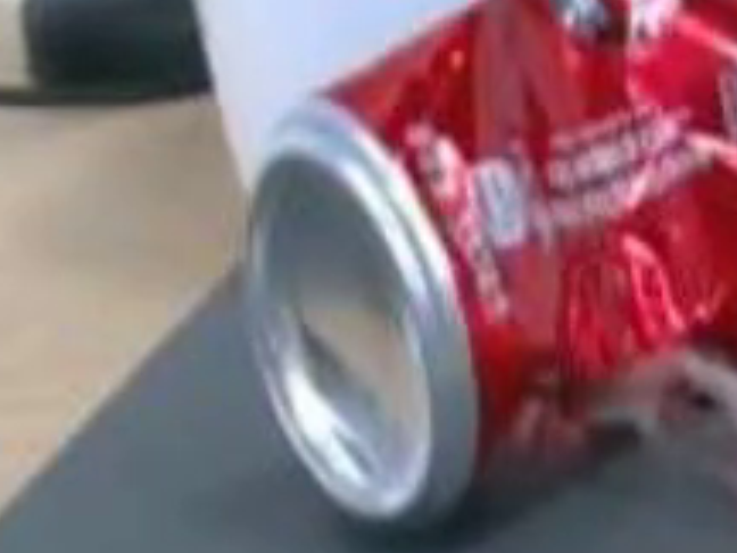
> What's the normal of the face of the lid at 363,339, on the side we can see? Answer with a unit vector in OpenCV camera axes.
[-0.76, 0.31, -0.57]
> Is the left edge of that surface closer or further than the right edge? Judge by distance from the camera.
Further
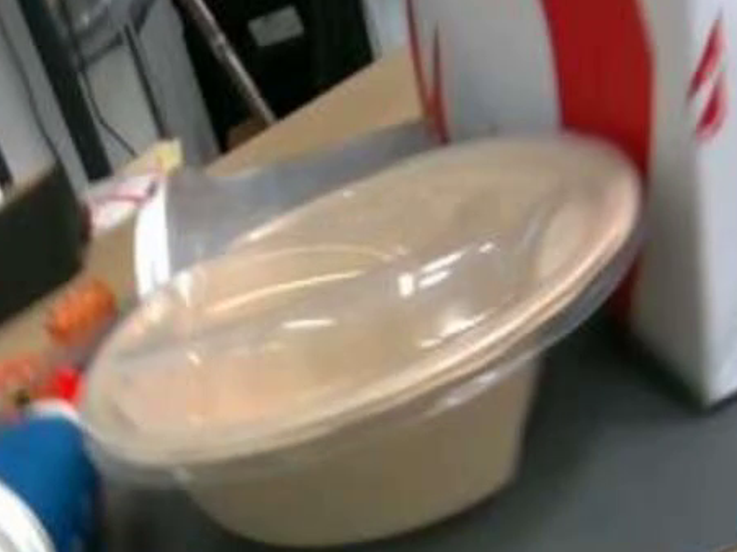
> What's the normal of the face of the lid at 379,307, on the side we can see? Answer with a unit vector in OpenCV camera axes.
[-0.33, -0.87, -0.35]
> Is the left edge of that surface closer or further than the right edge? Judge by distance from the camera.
Further
